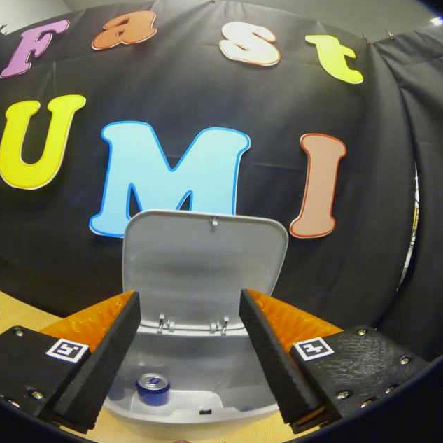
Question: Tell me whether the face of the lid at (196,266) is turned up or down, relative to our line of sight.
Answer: down

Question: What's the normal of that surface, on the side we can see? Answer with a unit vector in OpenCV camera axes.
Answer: x=0.18, y=0.31, z=-0.94

